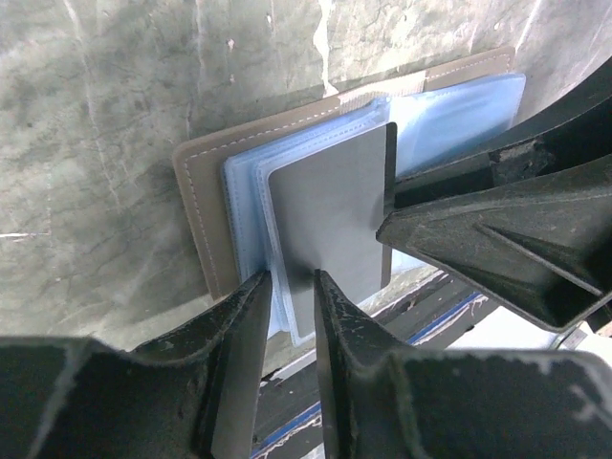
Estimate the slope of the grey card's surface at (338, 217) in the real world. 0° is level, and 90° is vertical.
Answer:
5 deg
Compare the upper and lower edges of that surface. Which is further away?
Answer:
Lower
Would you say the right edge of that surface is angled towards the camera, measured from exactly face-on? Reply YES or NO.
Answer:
NO
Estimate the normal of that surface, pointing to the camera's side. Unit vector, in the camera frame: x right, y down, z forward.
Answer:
[0.52, 0.45, -0.73]
